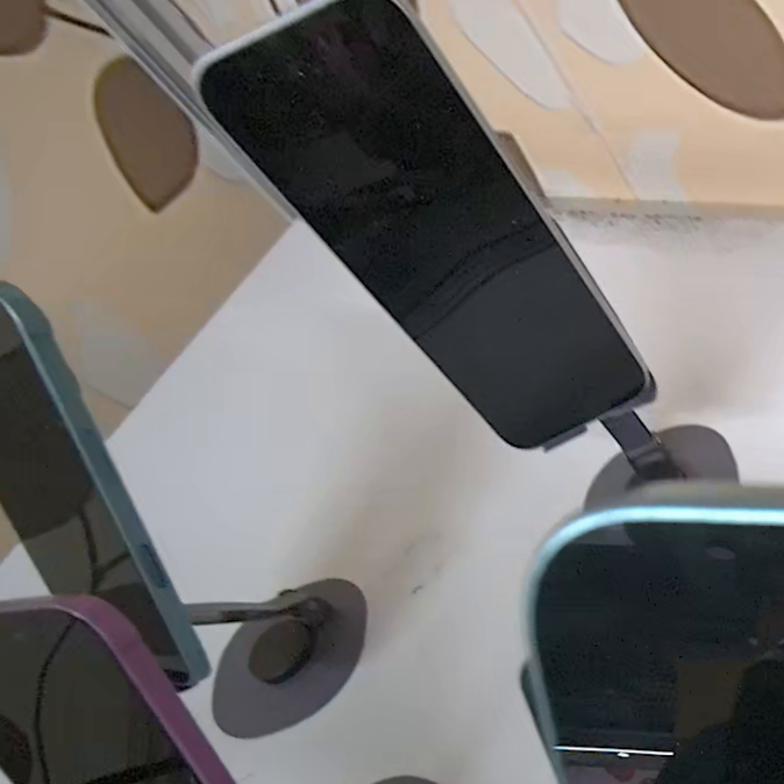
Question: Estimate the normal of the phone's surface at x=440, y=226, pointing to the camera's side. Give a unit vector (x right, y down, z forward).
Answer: (-0.12, 0.54, -0.83)

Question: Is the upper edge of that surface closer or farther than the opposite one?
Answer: closer

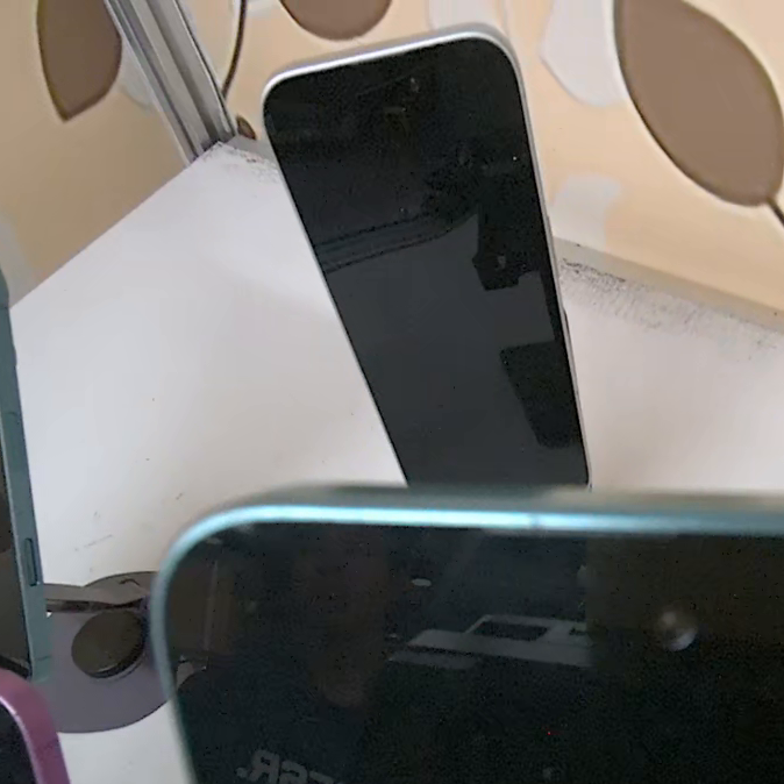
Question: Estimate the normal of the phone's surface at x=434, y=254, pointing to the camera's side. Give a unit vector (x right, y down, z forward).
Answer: (-0.08, 0.56, -0.82)

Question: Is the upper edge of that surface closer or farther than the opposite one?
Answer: closer

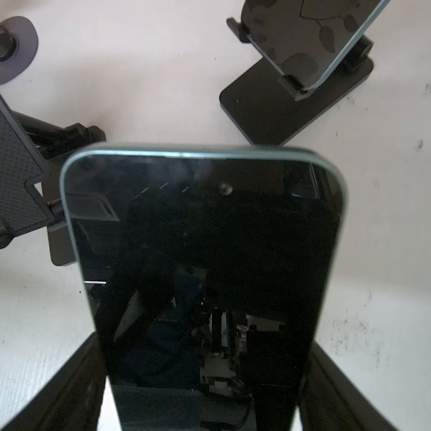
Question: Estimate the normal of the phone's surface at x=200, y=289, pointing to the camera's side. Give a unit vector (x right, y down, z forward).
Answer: (-0.05, 0.45, -0.89)

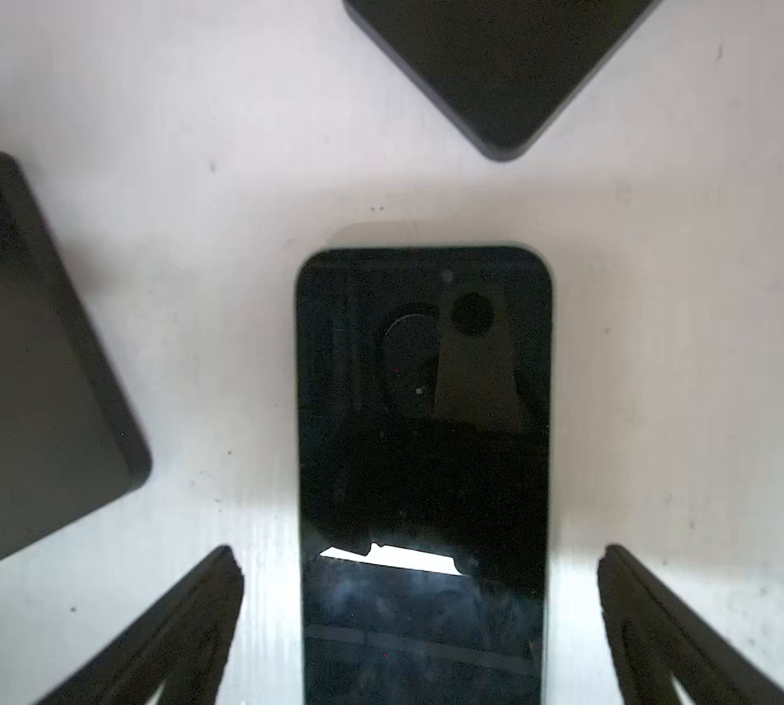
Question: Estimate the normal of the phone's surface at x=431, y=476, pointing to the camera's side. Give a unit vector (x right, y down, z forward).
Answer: (-0.21, 0.09, -0.97)

